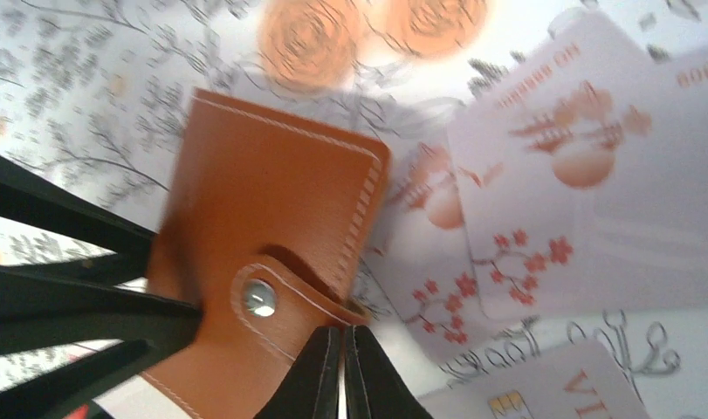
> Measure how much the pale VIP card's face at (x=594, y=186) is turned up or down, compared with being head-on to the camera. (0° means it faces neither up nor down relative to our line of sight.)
3 deg up.
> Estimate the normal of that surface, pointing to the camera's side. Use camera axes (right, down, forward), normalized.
[-0.39, 0.00, -0.92]
